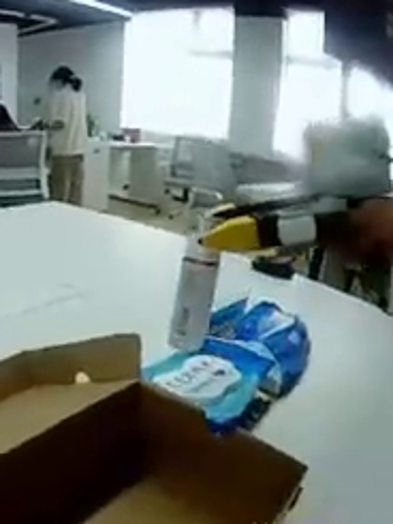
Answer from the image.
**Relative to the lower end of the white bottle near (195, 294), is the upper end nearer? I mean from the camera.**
yes

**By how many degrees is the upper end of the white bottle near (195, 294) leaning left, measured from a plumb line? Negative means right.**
0

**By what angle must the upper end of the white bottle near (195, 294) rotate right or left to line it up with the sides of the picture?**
turn it 9 deg left

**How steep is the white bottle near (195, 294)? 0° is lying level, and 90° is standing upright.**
83 deg

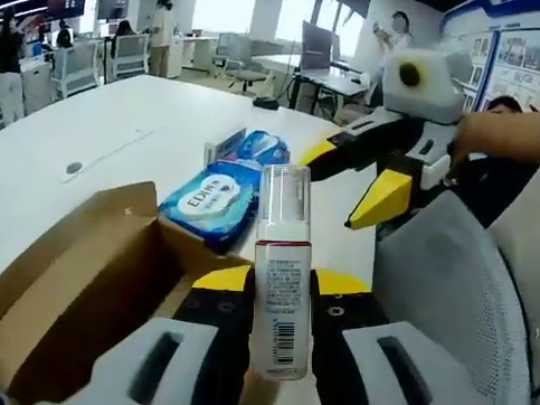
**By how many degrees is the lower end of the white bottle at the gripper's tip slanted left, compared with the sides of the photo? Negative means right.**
2

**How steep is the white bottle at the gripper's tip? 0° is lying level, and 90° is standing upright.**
37 deg

